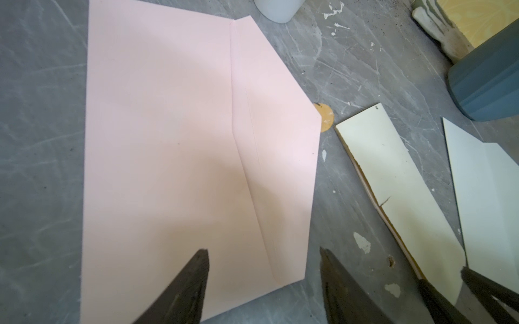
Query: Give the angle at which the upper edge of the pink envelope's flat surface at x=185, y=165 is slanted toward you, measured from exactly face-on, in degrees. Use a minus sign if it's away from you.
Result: -14
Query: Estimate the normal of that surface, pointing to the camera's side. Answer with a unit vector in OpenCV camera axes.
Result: [0.35, -0.25, -0.90]
